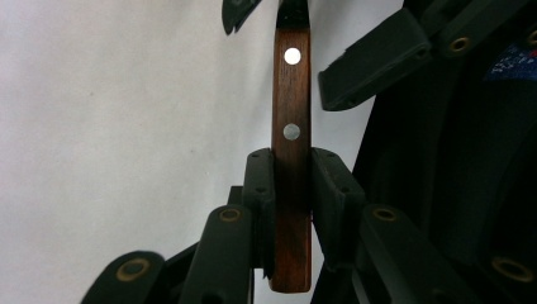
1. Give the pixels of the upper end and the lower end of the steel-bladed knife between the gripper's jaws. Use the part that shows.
(x=289, y=0) and (x=295, y=293)
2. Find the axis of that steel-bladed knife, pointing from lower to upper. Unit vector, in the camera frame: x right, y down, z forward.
x=-0.03, y=-1.00, z=-0.07
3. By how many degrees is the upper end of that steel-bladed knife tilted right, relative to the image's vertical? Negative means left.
-1
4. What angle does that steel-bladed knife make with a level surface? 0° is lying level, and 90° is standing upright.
2°
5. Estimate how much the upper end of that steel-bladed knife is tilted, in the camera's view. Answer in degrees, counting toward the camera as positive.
5
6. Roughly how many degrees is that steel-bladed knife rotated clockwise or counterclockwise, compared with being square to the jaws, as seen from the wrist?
2° counterclockwise
